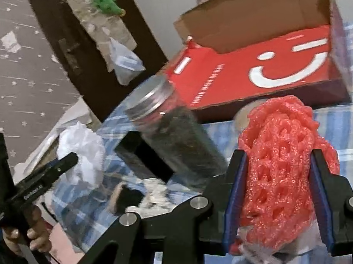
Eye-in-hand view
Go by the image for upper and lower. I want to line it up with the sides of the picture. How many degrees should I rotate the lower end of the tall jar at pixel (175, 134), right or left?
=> Turn it 39° left
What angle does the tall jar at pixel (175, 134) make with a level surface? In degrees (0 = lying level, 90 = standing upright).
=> 89°
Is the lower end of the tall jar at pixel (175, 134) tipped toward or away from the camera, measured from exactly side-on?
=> Away
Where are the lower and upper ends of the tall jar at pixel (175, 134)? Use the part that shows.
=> (215, 180) and (138, 86)
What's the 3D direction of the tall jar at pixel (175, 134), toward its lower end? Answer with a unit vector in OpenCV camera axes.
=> [0.57, 0.70, 0.43]
